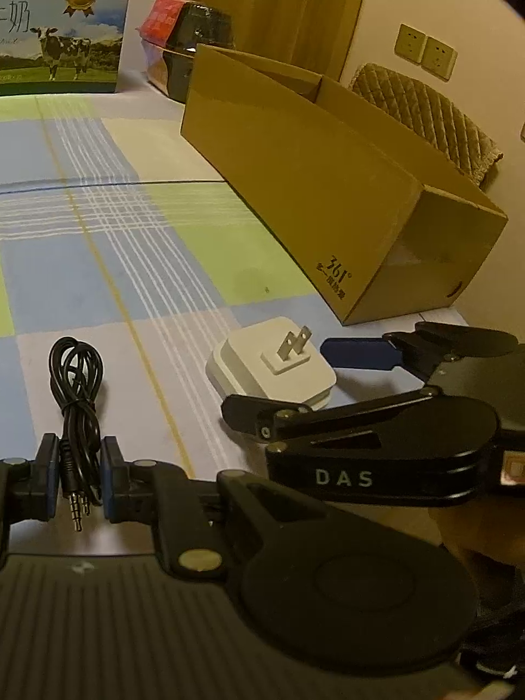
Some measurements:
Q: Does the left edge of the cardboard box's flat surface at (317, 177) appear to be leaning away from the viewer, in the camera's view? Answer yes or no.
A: yes
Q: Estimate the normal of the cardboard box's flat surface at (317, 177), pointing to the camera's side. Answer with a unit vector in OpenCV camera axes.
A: x=-0.81, y=0.16, z=-0.57
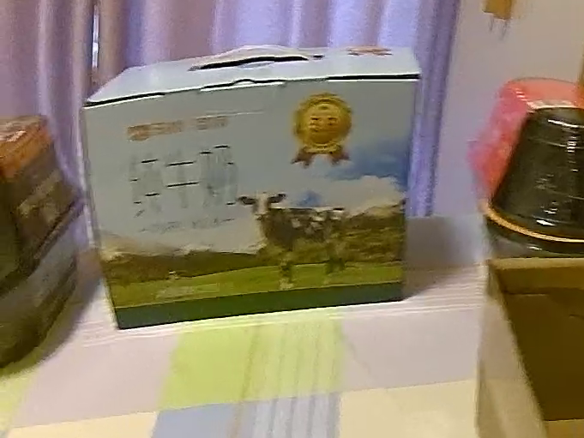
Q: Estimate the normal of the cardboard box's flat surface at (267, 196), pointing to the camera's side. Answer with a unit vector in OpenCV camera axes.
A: x=-0.06, y=0.41, z=-0.91
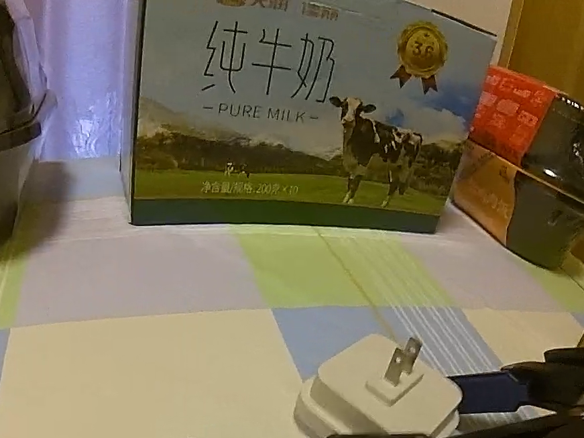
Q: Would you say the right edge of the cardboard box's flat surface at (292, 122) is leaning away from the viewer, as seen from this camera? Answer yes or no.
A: yes
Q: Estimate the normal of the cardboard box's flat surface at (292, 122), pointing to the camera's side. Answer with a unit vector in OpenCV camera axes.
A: x=0.37, y=0.43, z=-0.83
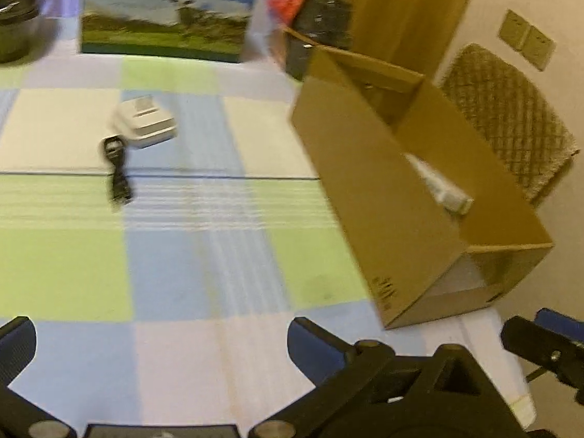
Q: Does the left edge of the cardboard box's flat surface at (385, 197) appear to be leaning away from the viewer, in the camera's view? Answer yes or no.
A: yes
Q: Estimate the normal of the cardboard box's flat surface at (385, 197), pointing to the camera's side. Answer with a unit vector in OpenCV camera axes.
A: x=-0.89, y=0.00, z=-0.46
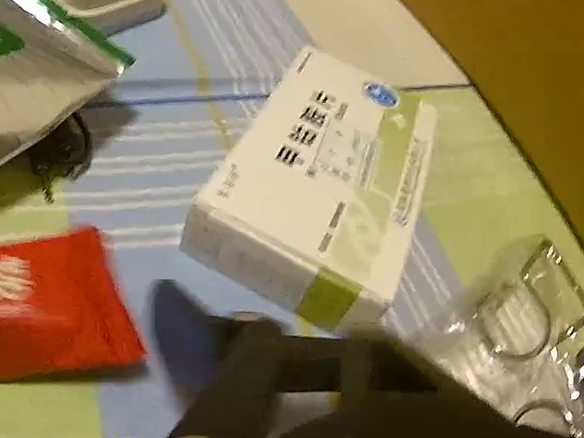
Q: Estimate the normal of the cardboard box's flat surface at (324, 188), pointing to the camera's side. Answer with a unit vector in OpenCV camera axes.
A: x=0.32, y=-0.64, z=-0.70
